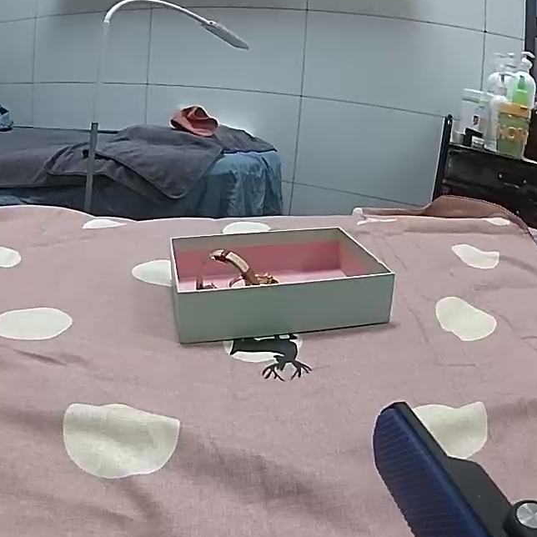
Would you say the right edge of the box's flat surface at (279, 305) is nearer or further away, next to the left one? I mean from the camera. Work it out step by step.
Normal (right, down, forward): (0.23, 0.35, -0.91)
Result: Further away

